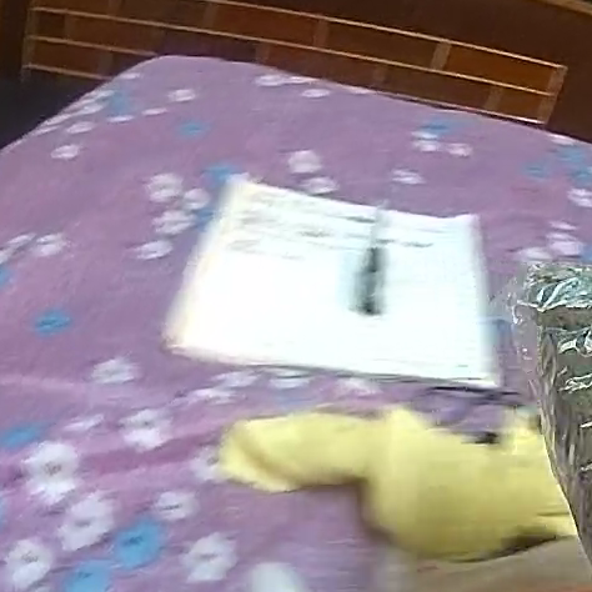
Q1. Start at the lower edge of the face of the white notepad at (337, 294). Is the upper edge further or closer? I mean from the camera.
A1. further

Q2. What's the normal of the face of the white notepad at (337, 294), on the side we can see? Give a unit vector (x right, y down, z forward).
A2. x=0.10, y=-0.84, z=-0.53

